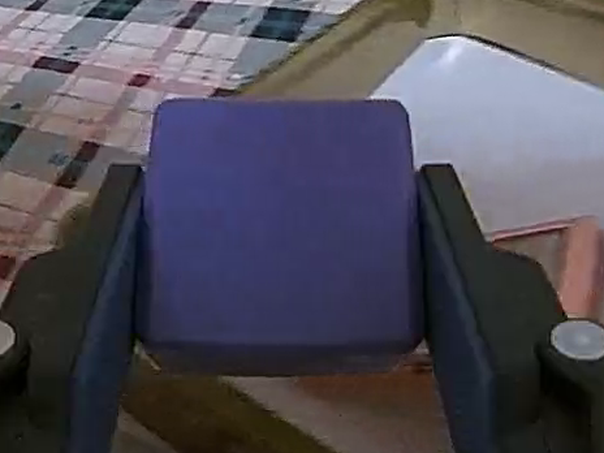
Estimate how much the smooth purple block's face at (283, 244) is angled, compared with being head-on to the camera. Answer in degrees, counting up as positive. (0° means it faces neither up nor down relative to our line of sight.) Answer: 18
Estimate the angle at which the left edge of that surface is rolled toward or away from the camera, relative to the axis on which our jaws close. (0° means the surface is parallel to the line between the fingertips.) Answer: 1° away.
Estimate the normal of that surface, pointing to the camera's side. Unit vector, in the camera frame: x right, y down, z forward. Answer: [0.01, -0.34, -0.94]
